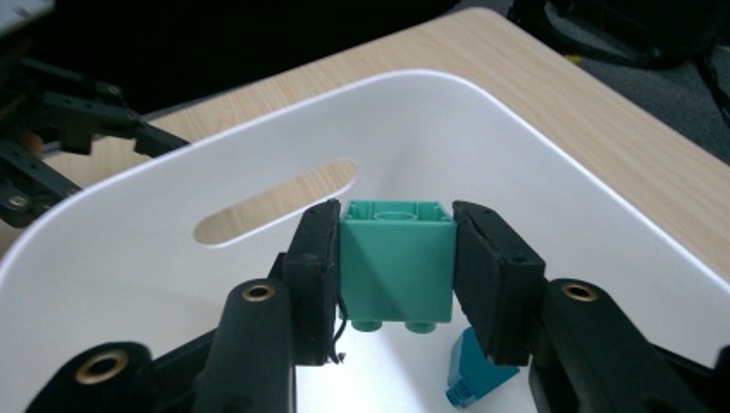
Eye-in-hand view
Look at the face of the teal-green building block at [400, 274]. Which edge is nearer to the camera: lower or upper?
the upper edge
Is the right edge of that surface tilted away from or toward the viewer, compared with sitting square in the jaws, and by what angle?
toward the viewer by 4°
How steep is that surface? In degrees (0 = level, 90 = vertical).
47°
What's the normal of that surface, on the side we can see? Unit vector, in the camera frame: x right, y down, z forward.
[-0.07, 0.19, -0.98]
